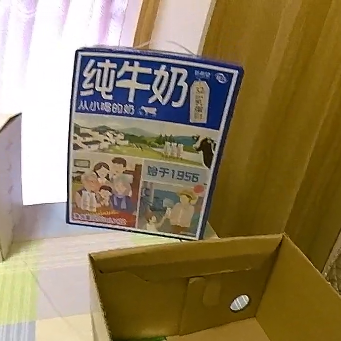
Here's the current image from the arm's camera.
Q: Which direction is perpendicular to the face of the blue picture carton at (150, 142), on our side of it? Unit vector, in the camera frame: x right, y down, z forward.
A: (-0.12, 0.37, -0.92)
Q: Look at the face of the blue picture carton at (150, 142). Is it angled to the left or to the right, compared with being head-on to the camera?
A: left
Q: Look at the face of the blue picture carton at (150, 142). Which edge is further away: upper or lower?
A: lower
